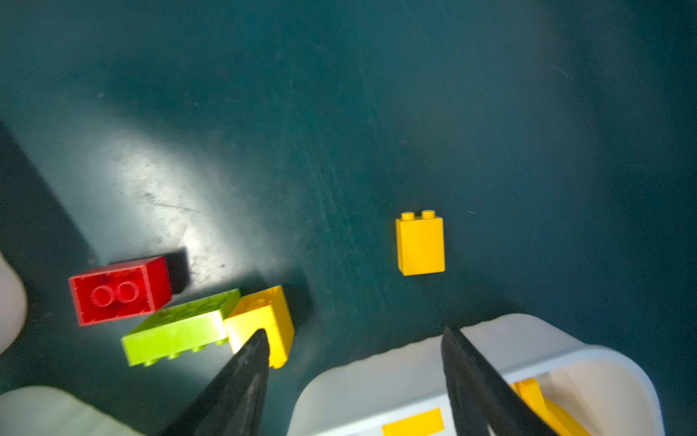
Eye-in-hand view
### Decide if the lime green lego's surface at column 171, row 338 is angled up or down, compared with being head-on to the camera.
Down.

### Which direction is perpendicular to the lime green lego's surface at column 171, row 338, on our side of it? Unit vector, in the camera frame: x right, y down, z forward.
[0.05, 0.15, -0.99]

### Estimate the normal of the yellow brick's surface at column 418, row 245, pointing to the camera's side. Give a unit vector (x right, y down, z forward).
[0.00, 0.15, -0.99]

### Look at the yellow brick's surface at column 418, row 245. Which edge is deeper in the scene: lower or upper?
The lower edge.

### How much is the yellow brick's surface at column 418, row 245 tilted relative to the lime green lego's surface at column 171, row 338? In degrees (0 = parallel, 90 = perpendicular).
3°.

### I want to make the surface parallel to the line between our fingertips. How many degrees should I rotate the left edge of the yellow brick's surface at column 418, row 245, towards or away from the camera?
0°.

